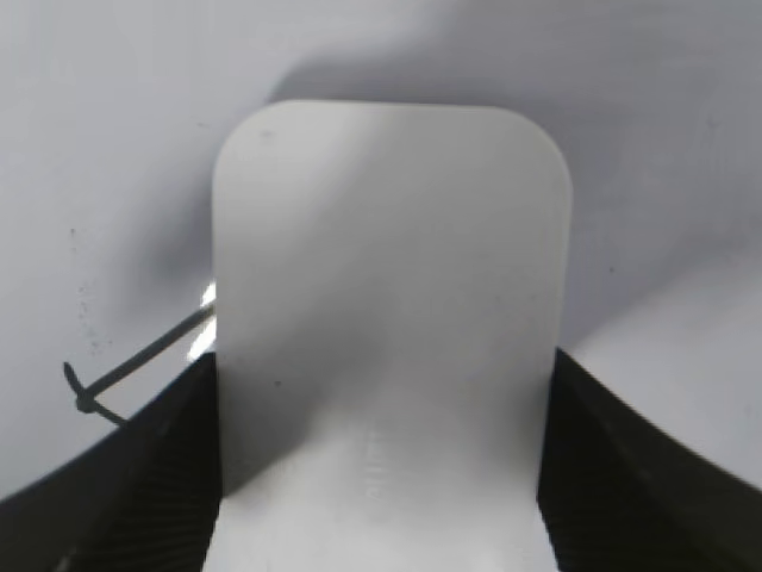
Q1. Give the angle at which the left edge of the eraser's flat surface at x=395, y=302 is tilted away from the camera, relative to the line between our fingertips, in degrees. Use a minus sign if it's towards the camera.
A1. 5

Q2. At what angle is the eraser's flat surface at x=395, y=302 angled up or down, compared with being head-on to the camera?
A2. Down by 16°

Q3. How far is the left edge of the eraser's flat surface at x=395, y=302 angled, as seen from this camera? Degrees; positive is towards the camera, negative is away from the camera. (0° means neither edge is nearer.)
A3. -2

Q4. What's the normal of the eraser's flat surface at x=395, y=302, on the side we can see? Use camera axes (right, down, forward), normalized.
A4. (-0.06, 0.25, -0.97)

